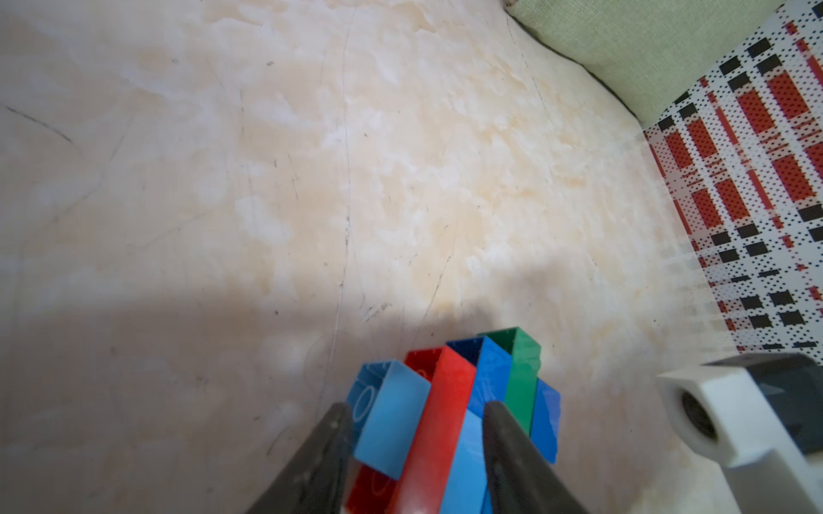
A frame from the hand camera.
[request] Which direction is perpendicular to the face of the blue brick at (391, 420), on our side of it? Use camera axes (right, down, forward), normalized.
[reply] x=0.47, y=-0.32, z=-0.82
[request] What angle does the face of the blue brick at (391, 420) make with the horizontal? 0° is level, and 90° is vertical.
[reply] 3 degrees
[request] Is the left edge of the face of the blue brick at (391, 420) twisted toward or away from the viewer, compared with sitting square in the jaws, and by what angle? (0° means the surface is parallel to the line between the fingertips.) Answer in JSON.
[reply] {"direction": "toward", "degrees": 29}
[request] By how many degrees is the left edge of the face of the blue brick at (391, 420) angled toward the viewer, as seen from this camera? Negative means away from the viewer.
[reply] 25
